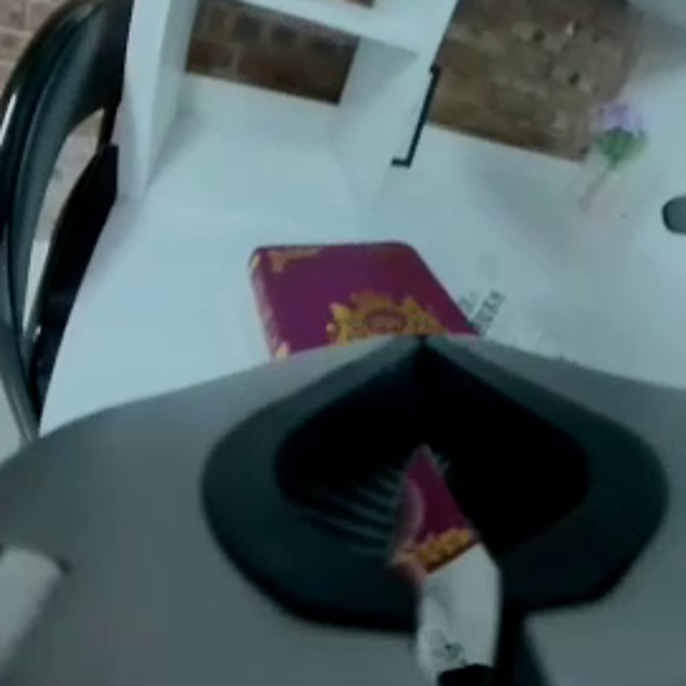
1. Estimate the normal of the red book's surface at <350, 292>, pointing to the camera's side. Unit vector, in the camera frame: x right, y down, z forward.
[0.25, -0.58, -0.77]
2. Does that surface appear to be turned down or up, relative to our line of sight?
Up
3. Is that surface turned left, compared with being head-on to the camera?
Nope
